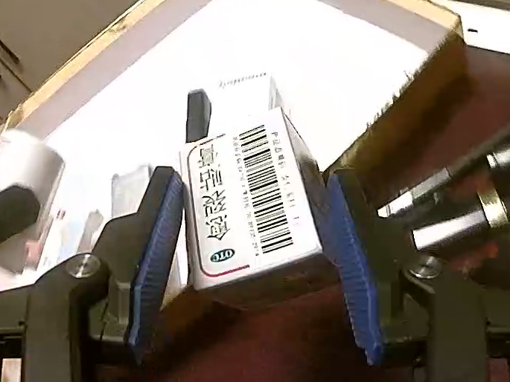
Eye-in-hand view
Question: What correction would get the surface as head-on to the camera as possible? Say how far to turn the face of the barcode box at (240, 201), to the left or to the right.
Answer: turn it 26° to the right

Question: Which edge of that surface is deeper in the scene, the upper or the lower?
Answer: the upper edge

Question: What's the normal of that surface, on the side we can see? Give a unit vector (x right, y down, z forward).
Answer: (-0.40, -0.29, -0.87)

